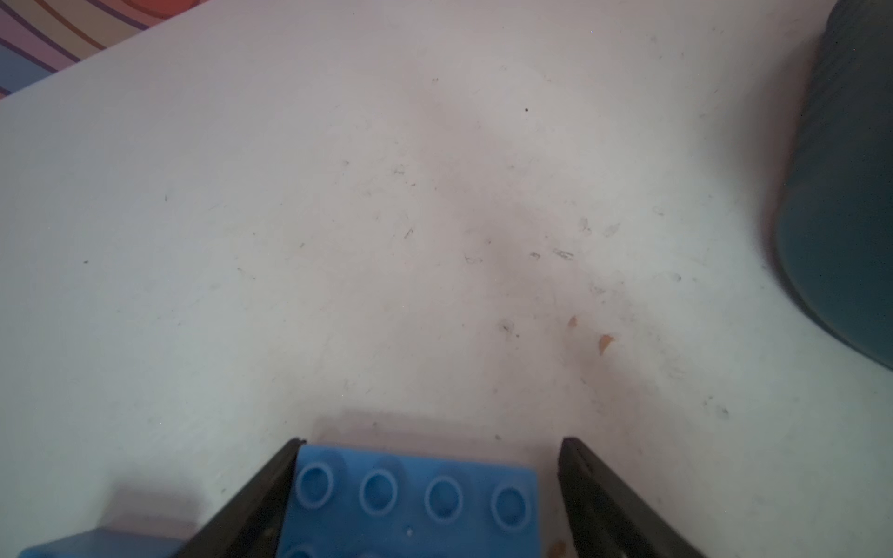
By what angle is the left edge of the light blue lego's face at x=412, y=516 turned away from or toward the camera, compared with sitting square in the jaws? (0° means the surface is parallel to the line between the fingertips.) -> away from the camera by 2 degrees
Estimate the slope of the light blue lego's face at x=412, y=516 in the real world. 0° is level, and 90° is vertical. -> 3 degrees
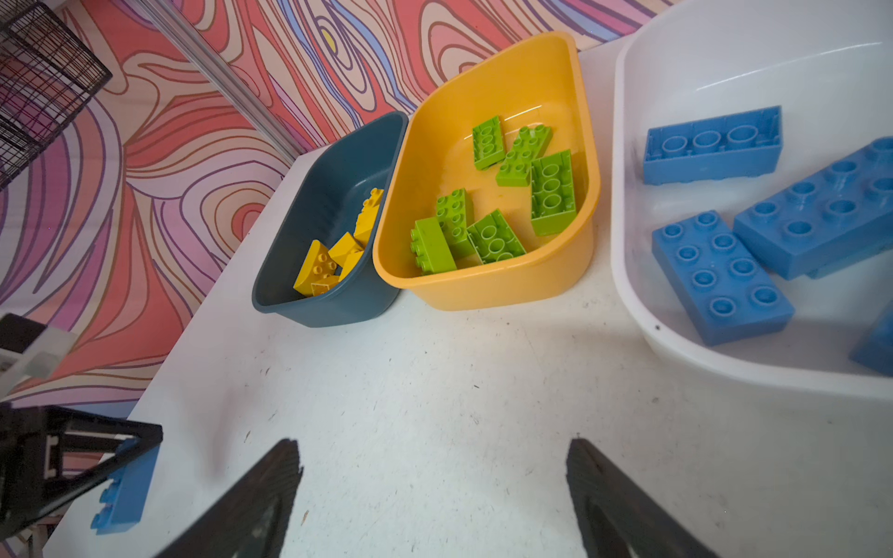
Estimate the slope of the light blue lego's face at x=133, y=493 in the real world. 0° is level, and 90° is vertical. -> 90 degrees
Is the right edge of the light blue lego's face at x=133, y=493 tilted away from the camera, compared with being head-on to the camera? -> yes
